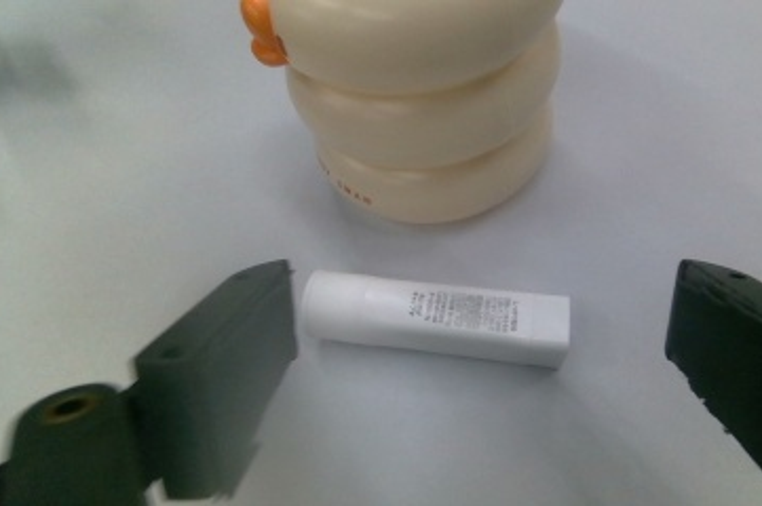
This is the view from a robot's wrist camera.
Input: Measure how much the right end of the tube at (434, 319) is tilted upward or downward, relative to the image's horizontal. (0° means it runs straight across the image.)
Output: Downward by 8 degrees.
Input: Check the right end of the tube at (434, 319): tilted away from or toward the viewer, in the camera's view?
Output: Toward the viewer.
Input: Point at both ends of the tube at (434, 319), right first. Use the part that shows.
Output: (569, 337) and (299, 301)
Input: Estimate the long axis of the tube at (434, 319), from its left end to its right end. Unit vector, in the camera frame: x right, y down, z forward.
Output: [0.95, 0.11, -0.28]
